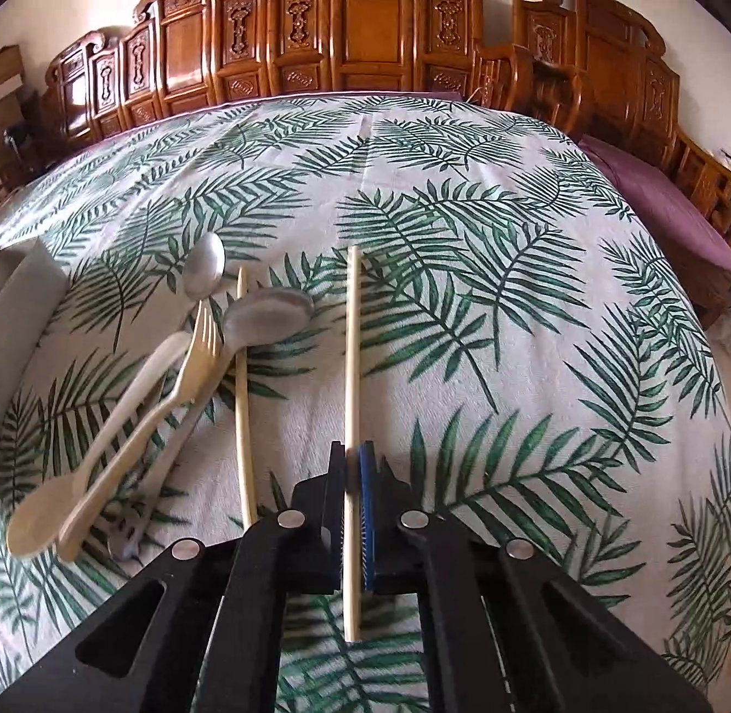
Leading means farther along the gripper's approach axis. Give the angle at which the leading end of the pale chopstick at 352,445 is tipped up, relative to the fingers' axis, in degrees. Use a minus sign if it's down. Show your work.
Ends: upper 353,245; lower 352,641
Axis, lower to upper (right, down, forward): x=-0.02, y=-0.85, z=0.53
Fingers: x=-0.04, y=-0.22, z=0.98
Result: 46
